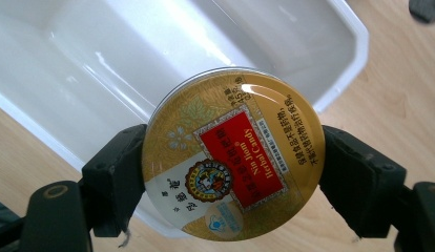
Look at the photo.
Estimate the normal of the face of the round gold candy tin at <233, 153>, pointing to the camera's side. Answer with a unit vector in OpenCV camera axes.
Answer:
x=0.09, y=0.27, z=-0.96
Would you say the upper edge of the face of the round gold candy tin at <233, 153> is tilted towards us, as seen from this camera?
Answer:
yes
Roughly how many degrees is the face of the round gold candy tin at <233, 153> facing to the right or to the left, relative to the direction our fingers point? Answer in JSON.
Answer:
{"direction": "right", "degrees": 3}
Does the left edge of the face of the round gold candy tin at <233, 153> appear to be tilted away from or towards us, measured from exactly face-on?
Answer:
towards
